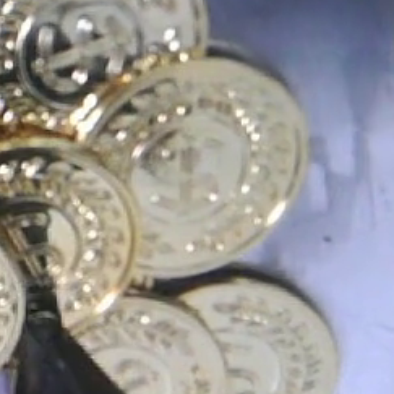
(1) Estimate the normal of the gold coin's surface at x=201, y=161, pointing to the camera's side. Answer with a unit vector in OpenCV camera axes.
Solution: (0.35, 0.42, -0.84)
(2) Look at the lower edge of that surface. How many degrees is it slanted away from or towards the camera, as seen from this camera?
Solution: 24° away
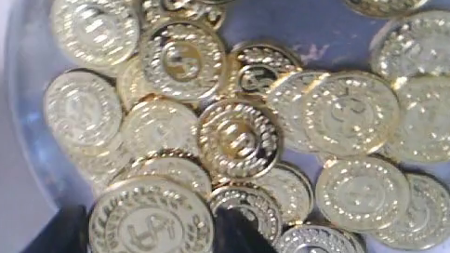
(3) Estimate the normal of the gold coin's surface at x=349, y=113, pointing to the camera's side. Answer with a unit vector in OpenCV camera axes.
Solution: (-0.11, 0.38, -0.92)
